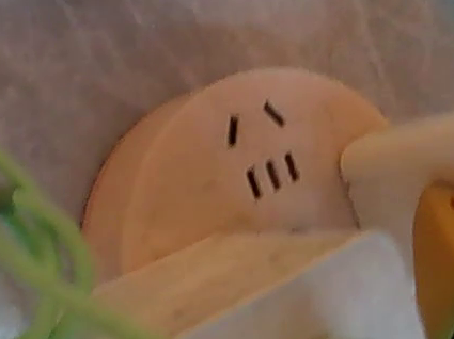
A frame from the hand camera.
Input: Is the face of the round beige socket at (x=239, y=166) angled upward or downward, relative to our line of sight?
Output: Up.
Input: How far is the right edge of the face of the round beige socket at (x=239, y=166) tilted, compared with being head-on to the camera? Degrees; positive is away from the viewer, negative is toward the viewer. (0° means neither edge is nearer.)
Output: 28
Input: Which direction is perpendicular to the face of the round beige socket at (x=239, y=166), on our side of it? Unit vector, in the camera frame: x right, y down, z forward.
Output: x=0.45, y=-0.16, z=-0.88
